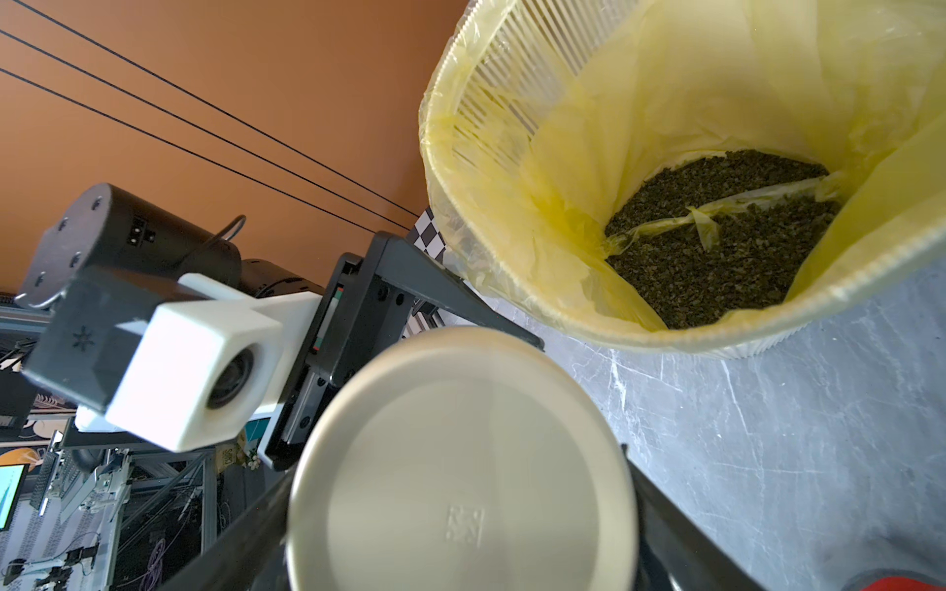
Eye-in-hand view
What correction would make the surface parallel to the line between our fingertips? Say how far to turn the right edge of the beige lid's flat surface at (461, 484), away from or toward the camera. turn it away from the camera by 1°
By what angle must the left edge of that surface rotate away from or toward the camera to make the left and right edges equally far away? turn it toward the camera by 2°
